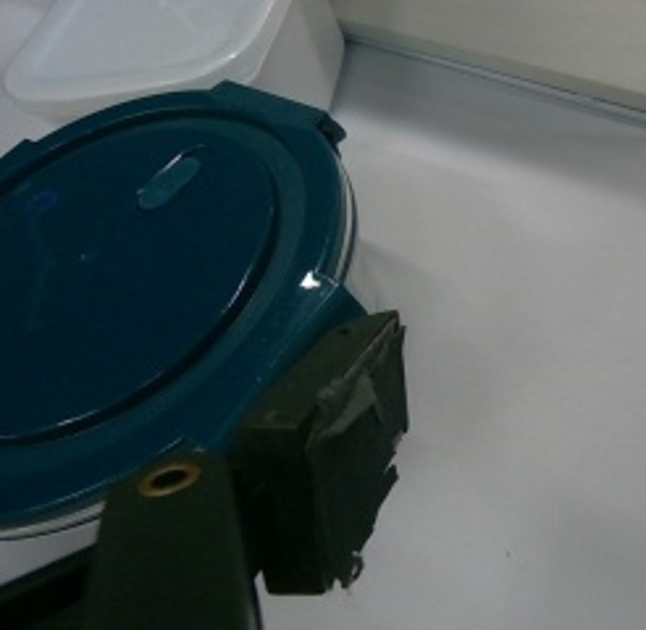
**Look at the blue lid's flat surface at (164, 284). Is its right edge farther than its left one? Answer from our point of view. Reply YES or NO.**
NO

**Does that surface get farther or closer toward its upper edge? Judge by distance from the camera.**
Farther

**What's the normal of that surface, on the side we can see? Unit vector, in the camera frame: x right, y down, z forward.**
x=-0.43, y=-0.48, z=-0.77

